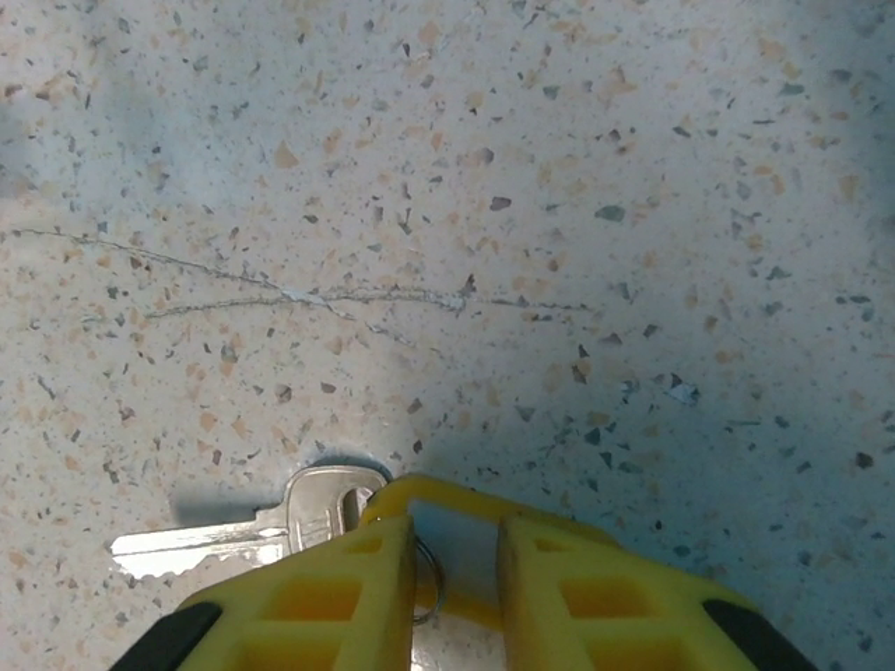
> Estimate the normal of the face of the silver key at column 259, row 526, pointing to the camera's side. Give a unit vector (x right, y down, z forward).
x=-0.23, y=-0.02, z=-0.97
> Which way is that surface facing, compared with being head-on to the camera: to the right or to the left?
Left
